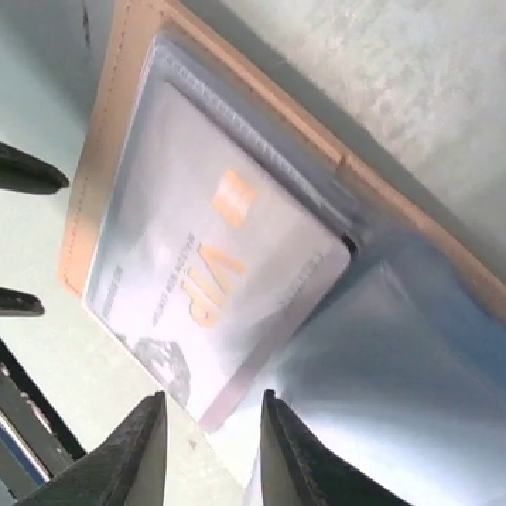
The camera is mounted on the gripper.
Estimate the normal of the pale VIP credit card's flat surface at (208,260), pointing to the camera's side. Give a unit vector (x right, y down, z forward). [-0.62, 0.38, -0.69]
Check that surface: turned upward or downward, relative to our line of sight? Down
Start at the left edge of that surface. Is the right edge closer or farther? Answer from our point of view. Closer
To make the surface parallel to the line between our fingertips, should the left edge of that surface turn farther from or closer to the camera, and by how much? Turn it closer to the camera by 41°
